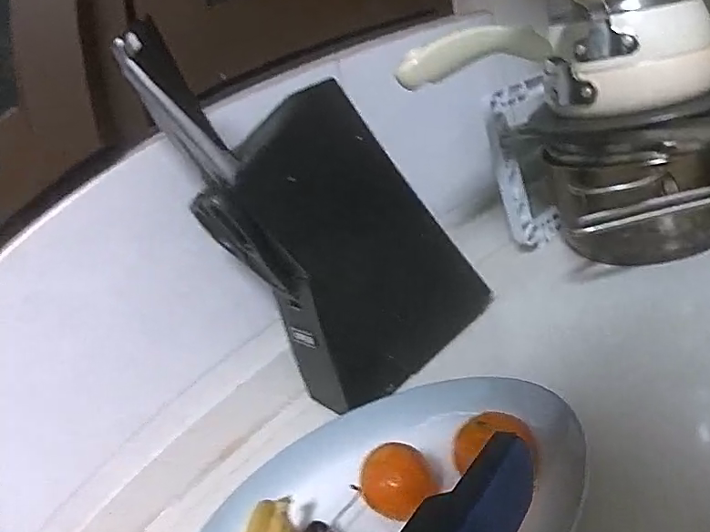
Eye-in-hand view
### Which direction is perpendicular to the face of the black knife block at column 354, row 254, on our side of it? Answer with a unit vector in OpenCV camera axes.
x=0.49, y=0.11, z=-0.86

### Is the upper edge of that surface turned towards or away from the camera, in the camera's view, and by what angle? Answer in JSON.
{"direction": "towards", "degrees": 6}

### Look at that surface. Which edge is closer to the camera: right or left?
Left.

